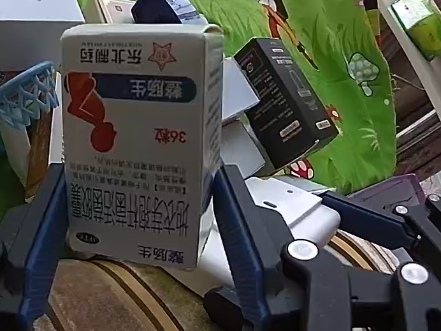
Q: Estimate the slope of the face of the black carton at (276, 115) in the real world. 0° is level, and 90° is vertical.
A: 90 degrees
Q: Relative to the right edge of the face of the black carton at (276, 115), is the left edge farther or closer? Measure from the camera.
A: Farther
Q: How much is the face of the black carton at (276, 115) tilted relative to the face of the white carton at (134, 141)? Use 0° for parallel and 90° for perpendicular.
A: 36 degrees
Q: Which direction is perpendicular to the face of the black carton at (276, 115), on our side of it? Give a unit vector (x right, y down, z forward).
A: [-0.61, 0.19, -0.77]
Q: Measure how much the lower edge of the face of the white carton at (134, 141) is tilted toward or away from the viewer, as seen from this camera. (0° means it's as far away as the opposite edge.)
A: Away by 17 degrees
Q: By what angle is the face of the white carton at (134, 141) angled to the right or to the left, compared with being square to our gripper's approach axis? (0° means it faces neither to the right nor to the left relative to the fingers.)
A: Left by 14 degrees
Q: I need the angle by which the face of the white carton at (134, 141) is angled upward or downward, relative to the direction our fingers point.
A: Up by 8 degrees
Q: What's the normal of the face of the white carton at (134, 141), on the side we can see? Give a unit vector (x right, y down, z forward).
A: [-0.04, 0.35, -0.94]
